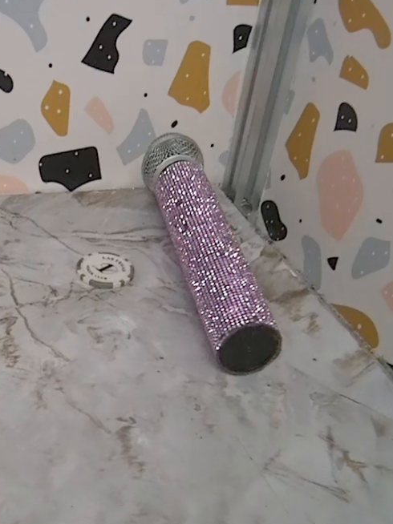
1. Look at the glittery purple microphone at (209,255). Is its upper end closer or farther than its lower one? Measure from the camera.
farther
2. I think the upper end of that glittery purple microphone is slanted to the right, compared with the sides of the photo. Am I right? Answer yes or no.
no
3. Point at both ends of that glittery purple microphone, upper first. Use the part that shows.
(160,135) and (255,370)
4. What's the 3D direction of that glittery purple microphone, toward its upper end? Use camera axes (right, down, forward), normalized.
(-0.23, -0.57, 0.79)
